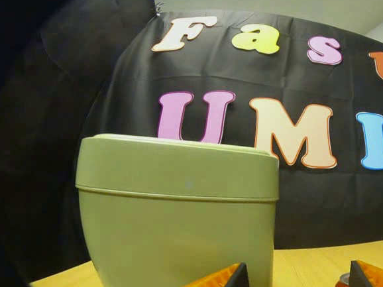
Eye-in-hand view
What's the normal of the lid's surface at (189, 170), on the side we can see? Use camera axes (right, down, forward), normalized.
(-0.01, -0.13, -0.99)

